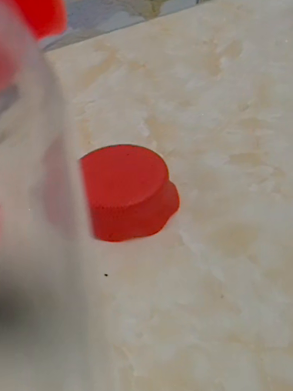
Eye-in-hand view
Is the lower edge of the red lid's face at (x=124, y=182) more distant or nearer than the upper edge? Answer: nearer
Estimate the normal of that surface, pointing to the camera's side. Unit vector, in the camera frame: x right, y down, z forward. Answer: (-0.07, -0.70, -0.71)
